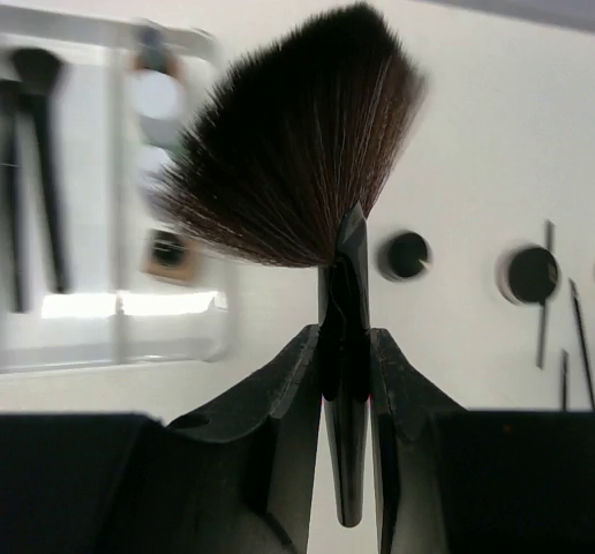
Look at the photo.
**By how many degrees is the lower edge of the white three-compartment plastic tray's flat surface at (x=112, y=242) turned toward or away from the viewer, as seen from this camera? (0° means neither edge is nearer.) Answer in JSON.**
{"direction": "toward", "degrees": 10}

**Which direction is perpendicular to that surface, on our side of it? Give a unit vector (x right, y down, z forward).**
(0.19, -0.10, -0.98)

